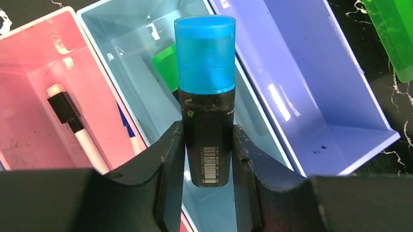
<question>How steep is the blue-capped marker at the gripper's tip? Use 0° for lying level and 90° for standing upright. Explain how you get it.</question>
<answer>Ends: lower (210, 186); upper (204, 15)
Axis, upper to lower (right, down, forward): [0.04, 0.81, 0.59]
Up: [0.12, 0.02, -0.99]
Result: 34°</answer>
